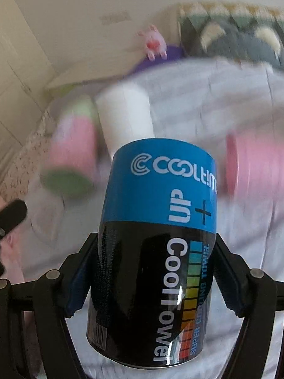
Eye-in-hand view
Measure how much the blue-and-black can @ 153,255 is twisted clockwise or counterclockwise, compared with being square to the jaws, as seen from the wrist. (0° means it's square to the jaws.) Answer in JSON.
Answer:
{"direction": "clockwise", "degrees": 2}
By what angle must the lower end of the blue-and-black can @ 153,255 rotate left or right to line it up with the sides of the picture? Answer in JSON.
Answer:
{"turn": "right", "degrees": 2}
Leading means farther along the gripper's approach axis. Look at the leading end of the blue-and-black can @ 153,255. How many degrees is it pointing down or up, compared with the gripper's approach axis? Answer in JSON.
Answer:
{"direction": "up", "degrees": 55}
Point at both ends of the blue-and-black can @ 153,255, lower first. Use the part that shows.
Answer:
149,368 and 157,138
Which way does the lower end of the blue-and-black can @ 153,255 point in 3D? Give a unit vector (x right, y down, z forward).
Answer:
[-0.06, 0.94, -0.34]
